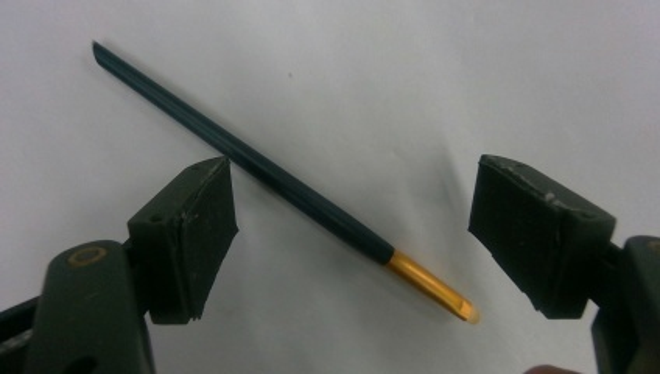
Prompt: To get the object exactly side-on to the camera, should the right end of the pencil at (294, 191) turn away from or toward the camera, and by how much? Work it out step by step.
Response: Ends: right (478, 319); left (89, 48)
Axis, left to right (right, down, forward): x=0.81, y=0.57, z=0.12
Result: Turn it 4 deg toward the camera

